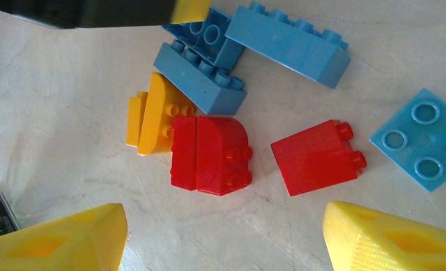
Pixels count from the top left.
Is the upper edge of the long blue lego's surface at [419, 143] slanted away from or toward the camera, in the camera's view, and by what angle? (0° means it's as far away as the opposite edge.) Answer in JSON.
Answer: {"direction": "toward", "degrees": 3}
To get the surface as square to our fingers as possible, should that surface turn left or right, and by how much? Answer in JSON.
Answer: {"turn": "right", "degrees": 40}
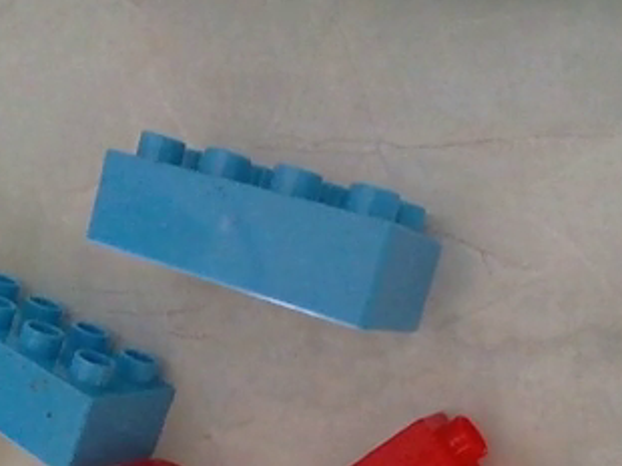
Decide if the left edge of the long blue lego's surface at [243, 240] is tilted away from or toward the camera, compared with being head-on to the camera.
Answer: Away
